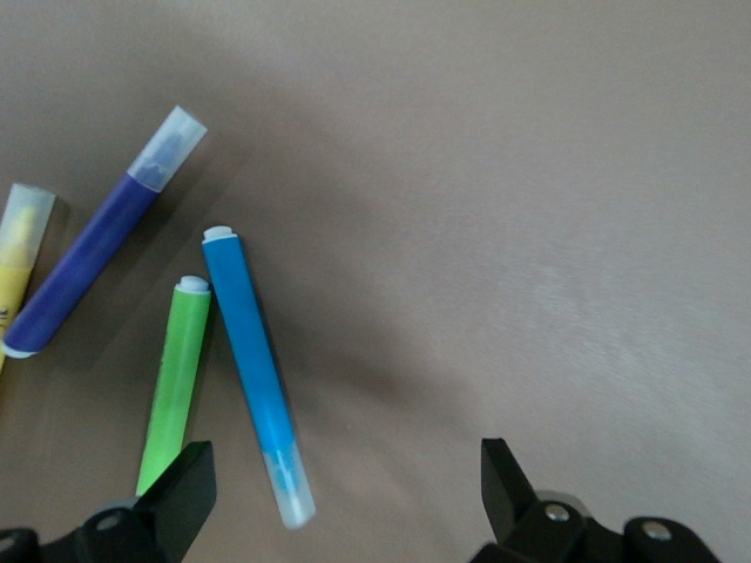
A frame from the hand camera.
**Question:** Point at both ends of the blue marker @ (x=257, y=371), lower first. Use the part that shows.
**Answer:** (x=303, y=524) and (x=215, y=226)

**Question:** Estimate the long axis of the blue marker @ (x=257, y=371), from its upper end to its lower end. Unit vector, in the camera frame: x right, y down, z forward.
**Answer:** (0.25, 0.96, 0.11)

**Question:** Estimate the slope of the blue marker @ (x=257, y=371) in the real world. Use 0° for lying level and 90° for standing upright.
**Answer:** 3°.

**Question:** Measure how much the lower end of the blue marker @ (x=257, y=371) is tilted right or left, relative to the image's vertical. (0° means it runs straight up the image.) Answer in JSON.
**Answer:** {"direction": "right", "degrees": 16}

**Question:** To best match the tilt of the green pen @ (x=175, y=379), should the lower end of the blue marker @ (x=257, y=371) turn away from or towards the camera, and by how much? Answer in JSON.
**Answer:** {"turn": "away", "degrees": 4}

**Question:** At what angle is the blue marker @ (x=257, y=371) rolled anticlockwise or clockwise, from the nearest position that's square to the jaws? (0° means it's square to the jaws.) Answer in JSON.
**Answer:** {"direction": "anticlockwise", "degrees": 13}

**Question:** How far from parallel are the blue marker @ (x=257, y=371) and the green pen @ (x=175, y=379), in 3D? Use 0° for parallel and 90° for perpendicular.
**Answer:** 27°.

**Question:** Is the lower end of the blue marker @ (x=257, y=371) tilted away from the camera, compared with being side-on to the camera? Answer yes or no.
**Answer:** Yes.

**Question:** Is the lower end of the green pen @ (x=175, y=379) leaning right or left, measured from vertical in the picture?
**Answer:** Left.

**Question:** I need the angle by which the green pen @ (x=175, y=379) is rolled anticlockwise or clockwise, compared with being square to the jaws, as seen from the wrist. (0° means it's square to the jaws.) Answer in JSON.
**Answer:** {"direction": "clockwise", "degrees": 14}

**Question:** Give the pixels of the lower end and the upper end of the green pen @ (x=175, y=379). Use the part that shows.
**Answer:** (x=153, y=494) and (x=196, y=276)

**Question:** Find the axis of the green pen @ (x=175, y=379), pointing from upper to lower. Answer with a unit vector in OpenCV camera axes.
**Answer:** (-0.22, 0.97, 0.06)

